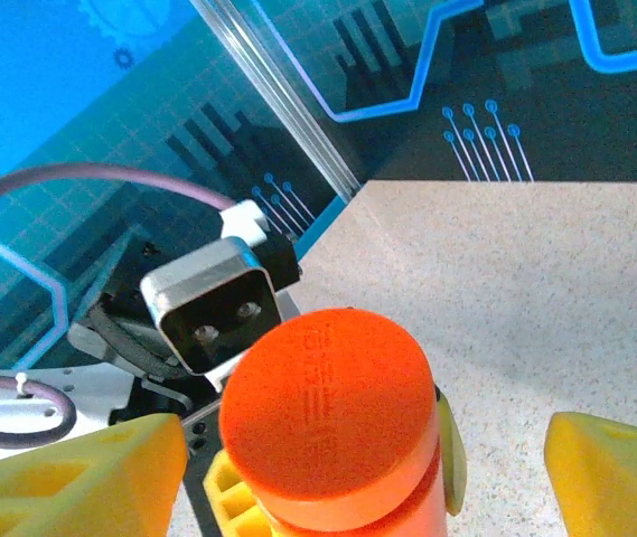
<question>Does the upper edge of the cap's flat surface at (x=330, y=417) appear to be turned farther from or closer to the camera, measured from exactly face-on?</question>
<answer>Farther from the camera</answer>
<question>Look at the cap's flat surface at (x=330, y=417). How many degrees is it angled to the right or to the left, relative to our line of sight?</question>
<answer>11 deg to the left</answer>
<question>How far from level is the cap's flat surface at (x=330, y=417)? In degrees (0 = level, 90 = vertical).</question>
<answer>25 deg</answer>
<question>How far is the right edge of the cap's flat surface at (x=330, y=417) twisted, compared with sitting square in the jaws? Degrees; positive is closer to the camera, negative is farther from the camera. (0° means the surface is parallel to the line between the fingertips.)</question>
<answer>6</answer>
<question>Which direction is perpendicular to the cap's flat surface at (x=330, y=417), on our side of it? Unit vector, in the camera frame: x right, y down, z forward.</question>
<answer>(-0.18, -0.76, -0.62)</answer>
